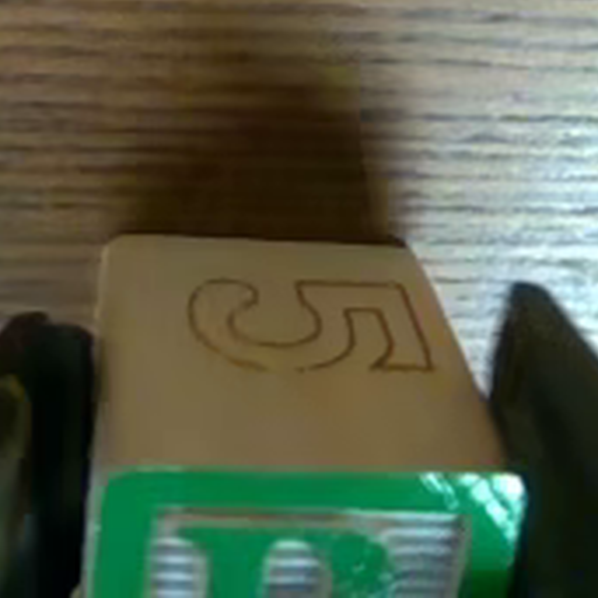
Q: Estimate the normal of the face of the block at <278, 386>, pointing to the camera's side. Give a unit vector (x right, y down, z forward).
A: x=0.07, y=-0.82, z=-0.56
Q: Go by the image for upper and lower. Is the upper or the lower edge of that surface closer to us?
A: Lower.
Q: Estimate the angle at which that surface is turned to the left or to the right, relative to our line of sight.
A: Right by 6°.
